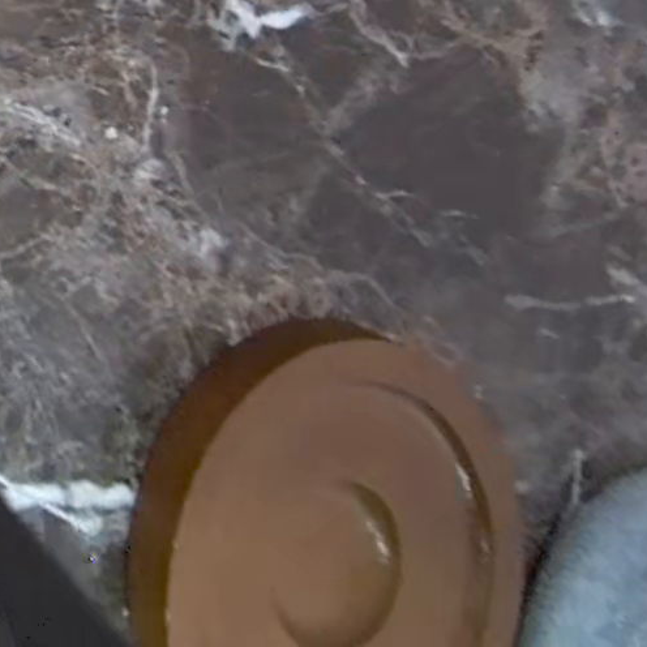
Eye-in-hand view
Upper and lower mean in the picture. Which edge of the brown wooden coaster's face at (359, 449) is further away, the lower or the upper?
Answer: the lower edge
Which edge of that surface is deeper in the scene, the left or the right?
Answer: the right edge
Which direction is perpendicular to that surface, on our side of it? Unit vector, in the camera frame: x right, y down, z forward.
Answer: [0.72, 0.36, -0.59]
